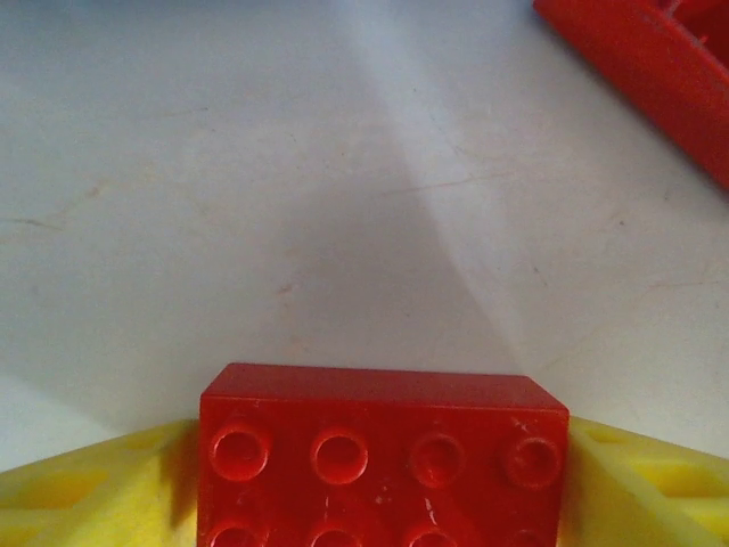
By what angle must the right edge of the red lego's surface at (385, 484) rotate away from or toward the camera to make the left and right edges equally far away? Turn it 5° toward the camera
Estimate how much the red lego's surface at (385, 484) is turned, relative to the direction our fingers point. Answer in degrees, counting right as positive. 3
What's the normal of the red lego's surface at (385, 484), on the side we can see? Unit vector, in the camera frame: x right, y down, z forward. [0.03, 0.04, -1.00]
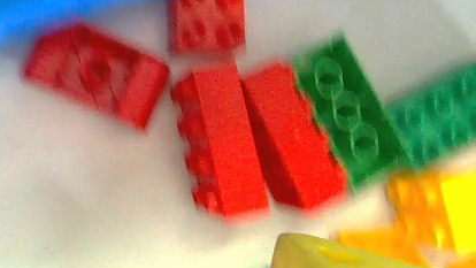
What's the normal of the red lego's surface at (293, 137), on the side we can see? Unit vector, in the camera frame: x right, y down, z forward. [0.35, -0.03, -0.94]
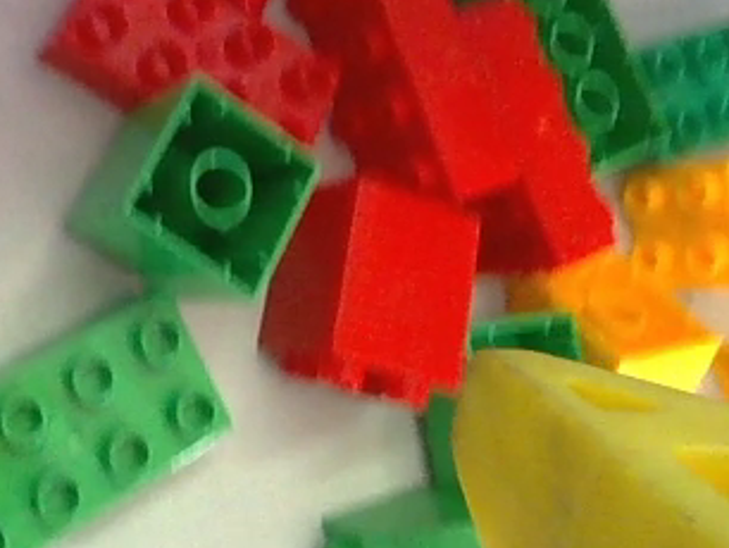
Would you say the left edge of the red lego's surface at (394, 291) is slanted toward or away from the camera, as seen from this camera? Toward
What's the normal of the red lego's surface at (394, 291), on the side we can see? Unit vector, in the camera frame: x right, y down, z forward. [0.55, -0.04, -0.84]
